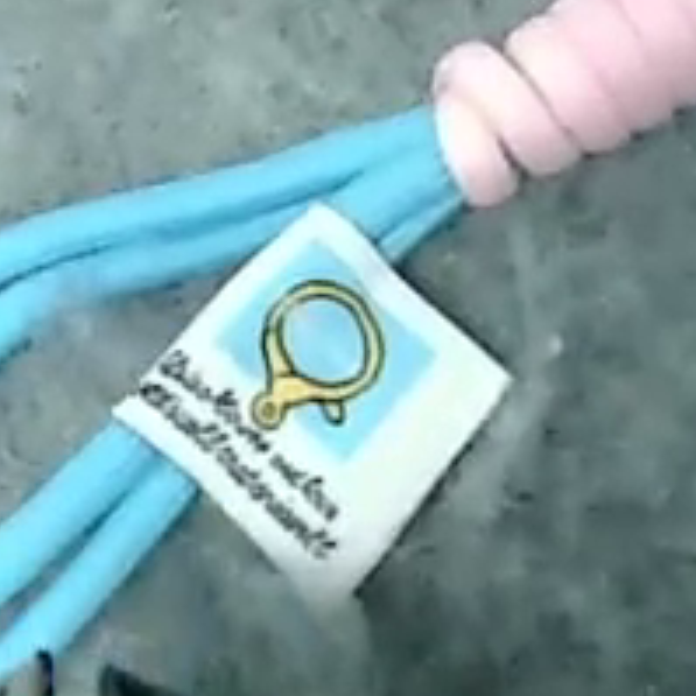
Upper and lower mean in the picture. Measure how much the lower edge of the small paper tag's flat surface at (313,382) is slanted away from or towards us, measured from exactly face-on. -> towards by 12 degrees
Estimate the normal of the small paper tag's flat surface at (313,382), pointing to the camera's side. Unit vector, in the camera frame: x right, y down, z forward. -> [0.10, -0.23, -0.97]
